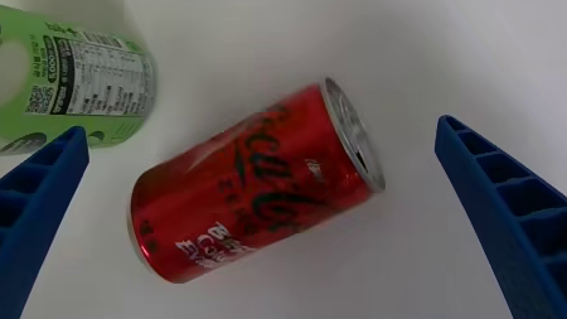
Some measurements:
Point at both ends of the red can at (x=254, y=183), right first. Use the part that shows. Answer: (x=363, y=124) and (x=136, y=247)
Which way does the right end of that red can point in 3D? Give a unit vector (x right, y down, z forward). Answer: [0.84, -0.44, -0.30]
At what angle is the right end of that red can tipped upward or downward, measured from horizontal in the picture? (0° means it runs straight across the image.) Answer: upward by 28°
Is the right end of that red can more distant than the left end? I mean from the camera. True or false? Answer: false
